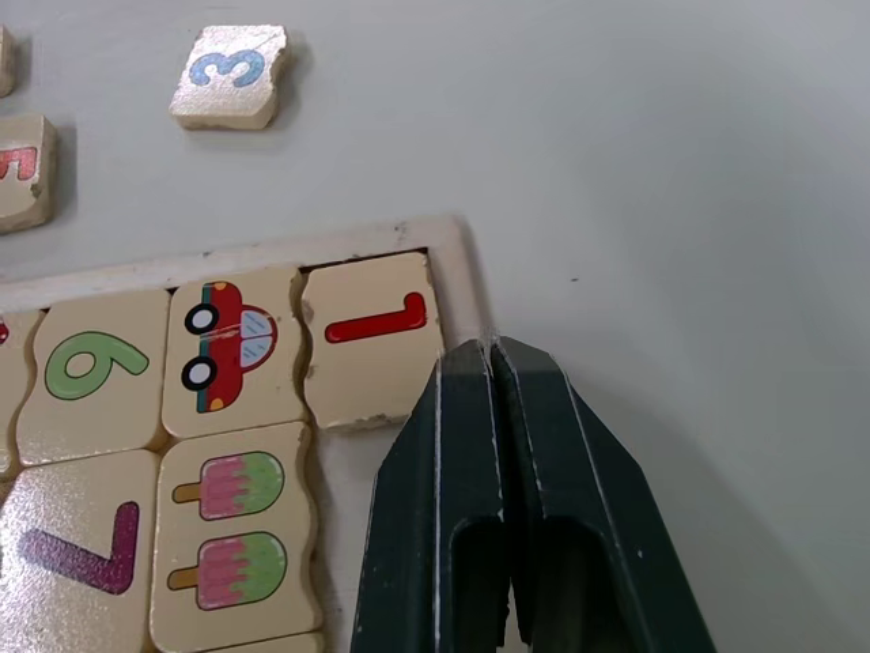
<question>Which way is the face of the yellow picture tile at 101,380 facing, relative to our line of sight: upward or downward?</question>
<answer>up</answer>
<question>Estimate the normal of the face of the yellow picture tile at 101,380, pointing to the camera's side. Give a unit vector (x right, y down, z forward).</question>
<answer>x=-0.05, y=-0.43, z=-0.90</answer>
